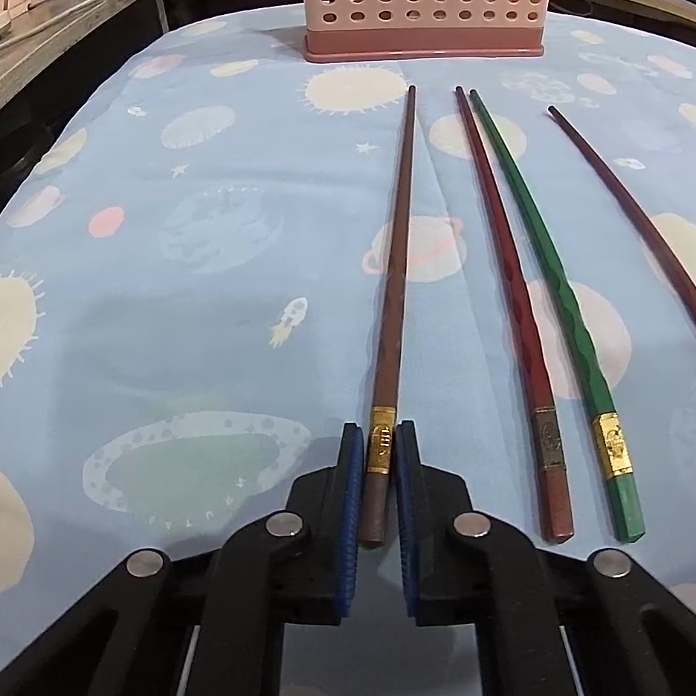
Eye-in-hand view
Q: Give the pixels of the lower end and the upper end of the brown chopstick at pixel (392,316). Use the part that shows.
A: (370,547) and (411,85)
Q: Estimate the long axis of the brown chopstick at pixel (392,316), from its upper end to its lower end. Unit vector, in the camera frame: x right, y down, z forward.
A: [-0.13, 0.84, -0.52]
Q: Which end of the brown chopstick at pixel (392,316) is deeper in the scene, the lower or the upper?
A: Upper.
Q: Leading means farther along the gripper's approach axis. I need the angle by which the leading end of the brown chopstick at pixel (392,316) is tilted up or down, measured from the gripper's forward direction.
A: 39° up.
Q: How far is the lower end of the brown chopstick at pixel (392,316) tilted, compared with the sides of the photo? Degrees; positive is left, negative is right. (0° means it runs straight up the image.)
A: 5
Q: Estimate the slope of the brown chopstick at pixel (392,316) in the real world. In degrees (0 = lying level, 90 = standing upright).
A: 0°.
